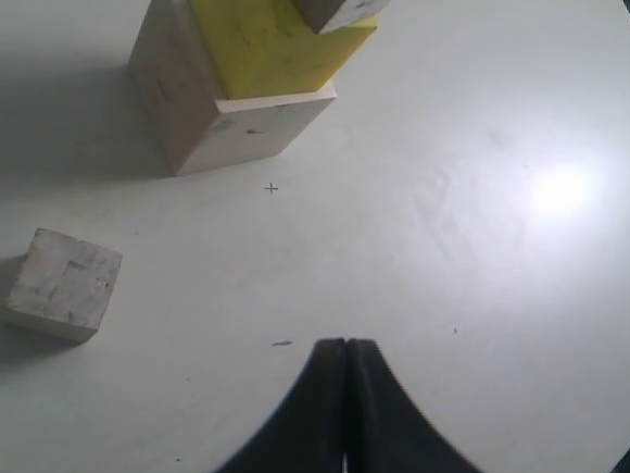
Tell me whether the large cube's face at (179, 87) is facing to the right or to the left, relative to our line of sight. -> left
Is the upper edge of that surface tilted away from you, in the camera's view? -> nope
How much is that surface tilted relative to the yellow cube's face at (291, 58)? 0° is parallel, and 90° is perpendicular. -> 88 deg
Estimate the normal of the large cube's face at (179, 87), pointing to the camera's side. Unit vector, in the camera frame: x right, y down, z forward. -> [-0.77, 0.27, -0.58]
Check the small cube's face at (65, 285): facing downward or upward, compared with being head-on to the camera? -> up
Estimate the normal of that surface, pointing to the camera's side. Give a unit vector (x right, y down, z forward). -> [0.48, -0.32, -0.82]
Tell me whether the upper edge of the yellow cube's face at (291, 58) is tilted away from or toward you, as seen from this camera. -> toward
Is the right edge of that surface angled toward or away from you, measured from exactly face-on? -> away
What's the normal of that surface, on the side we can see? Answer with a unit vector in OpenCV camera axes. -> [0.38, 0.92, -0.12]
